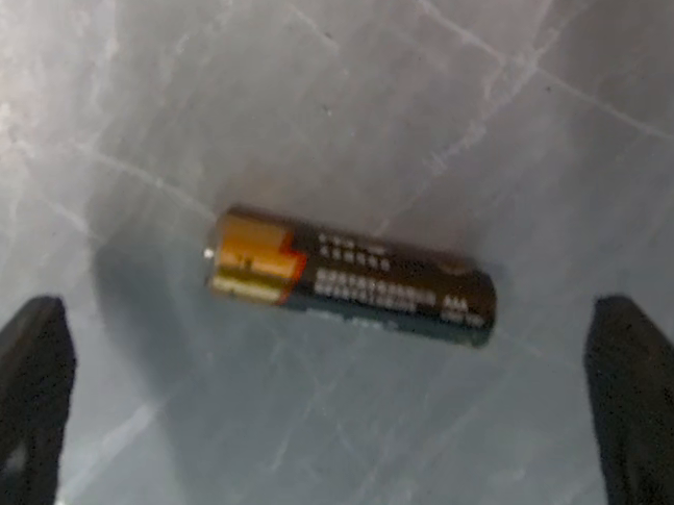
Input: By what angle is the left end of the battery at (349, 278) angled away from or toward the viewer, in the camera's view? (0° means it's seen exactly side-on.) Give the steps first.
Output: Ends: left (208, 244); right (496, 314)
Axis, right to left (right, down, forward): [-0.95, -0.21, -0.24]
Result: toward by 16 degrees
